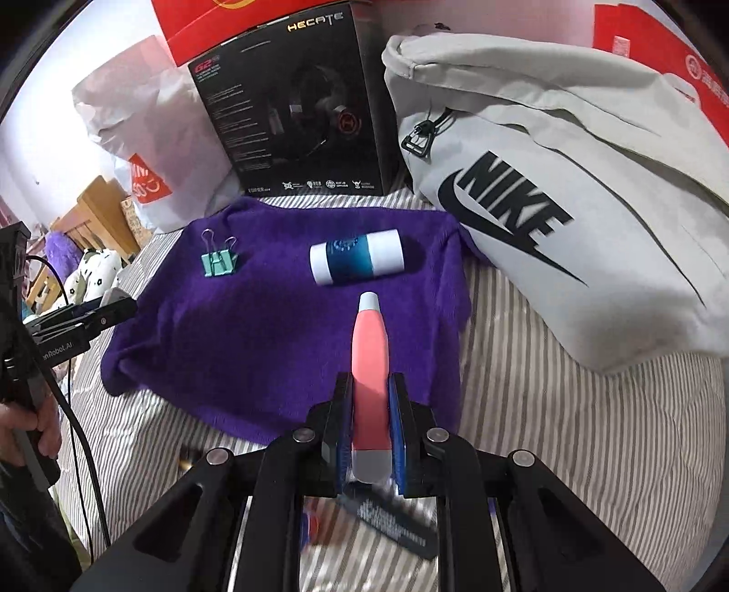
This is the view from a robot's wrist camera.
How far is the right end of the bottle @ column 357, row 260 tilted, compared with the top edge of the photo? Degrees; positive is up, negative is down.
12
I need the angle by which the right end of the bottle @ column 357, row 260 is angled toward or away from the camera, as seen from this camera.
5 deg toward the camera.
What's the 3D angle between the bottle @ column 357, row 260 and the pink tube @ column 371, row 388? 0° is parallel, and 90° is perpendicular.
85 deg.
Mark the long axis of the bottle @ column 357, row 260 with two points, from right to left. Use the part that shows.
column 404, row 250 and column 311, row 270
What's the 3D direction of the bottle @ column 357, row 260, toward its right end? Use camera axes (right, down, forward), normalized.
(0.98, -0.20, -0.08)
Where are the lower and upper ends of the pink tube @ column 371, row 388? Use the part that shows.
column 374, row 484 and column 367, row 292
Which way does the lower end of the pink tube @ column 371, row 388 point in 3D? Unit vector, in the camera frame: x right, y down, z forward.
(0.02, 0.81, -0.59)
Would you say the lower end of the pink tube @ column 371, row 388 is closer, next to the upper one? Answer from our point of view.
Yep.
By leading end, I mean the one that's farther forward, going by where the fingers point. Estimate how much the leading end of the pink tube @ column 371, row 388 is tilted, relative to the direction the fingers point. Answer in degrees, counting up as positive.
42
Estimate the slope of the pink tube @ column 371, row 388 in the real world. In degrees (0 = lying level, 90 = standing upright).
1 deg.
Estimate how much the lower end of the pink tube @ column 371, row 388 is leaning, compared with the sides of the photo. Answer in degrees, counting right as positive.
2
